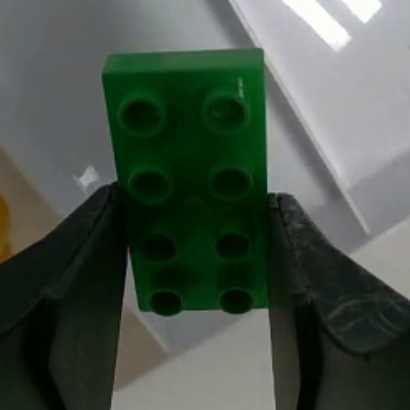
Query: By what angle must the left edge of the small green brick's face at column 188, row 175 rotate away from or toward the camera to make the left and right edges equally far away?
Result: Turn it toward the camera by 1 degree.
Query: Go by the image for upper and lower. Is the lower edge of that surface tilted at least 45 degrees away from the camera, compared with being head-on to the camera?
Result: No.
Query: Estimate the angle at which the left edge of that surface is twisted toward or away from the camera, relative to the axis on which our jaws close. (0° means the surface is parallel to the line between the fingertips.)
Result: Toward the camera by 2 degrees.
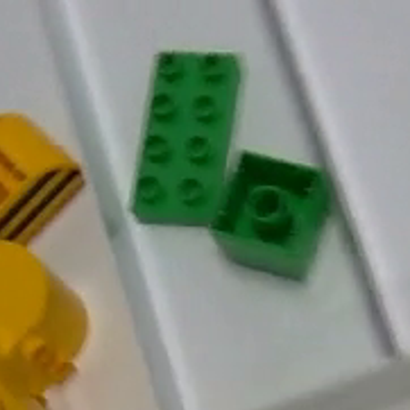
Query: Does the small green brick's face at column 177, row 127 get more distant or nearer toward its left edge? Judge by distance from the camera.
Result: More distant.
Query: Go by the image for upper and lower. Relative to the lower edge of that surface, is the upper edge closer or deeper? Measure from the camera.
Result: Deeper.
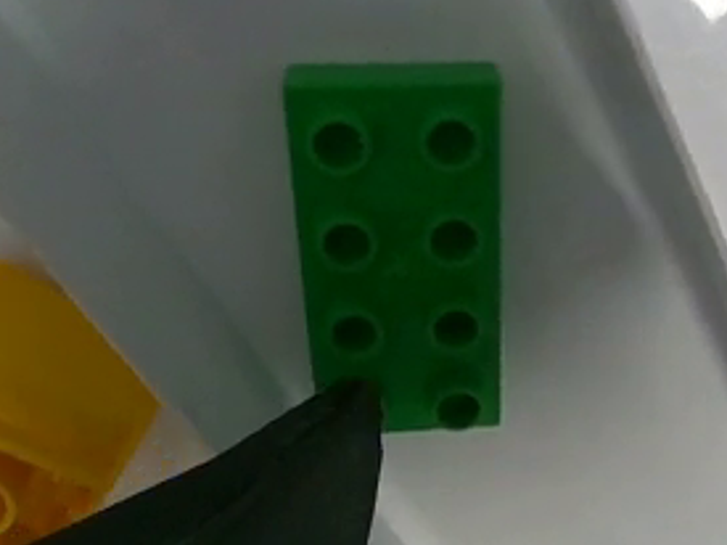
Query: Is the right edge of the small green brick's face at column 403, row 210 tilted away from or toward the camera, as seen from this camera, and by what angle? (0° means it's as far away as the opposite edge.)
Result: 0 degrees.
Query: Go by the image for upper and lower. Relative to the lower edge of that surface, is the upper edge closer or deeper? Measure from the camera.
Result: Closer.
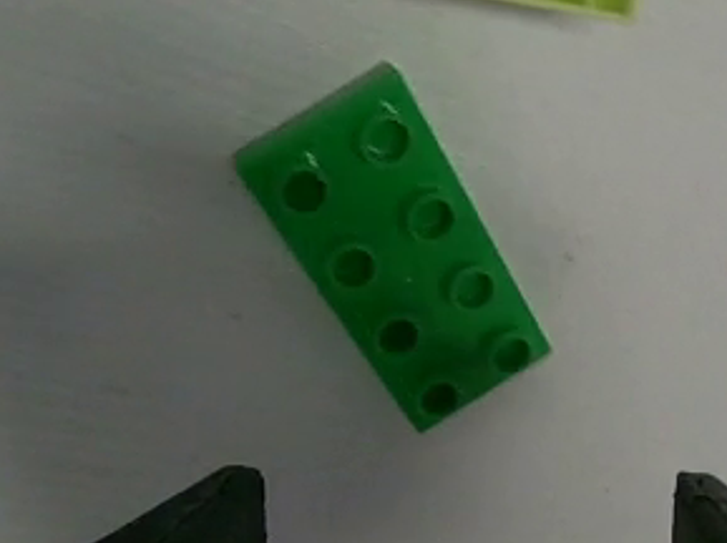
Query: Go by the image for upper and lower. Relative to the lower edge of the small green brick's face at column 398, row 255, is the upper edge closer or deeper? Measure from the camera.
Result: Closer.
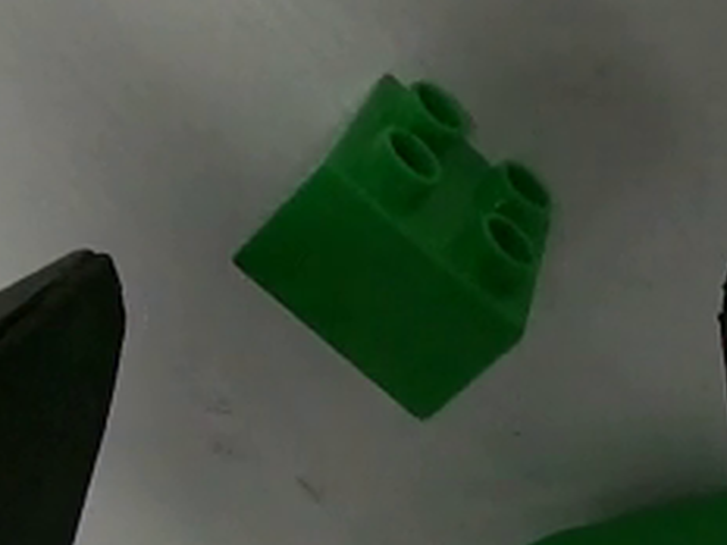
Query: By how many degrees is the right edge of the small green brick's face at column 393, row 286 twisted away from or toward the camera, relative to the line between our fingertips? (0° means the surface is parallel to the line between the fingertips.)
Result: Toward the camera by 8 degrees.
